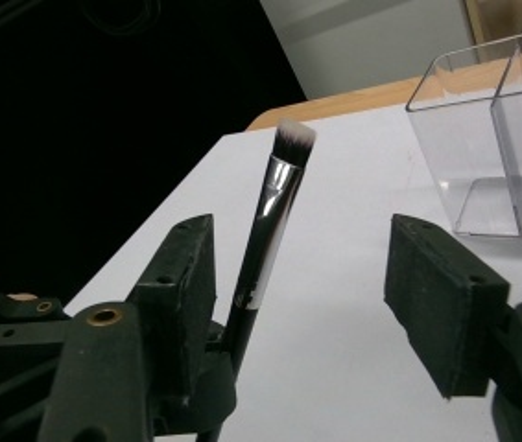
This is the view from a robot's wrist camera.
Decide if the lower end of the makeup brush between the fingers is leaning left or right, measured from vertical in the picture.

Left

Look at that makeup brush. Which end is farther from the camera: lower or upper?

The lower end

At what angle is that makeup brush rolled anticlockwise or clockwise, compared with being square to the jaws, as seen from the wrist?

Clockwise by 15 degrees

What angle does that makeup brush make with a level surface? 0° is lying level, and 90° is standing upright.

44 degrees

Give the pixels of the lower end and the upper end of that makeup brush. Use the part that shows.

x=225, y=373 and x=300, y=122

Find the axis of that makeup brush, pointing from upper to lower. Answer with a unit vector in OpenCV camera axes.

(-0.25, 0.88, 0.41)

